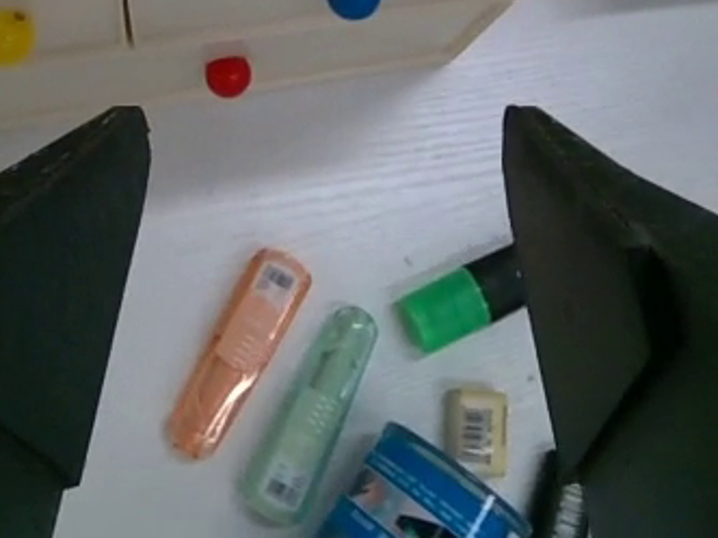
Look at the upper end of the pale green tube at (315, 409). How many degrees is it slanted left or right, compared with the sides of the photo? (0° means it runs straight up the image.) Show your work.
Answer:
Ends: upper (359, 308); lower (266, 520)
Result: 24° right
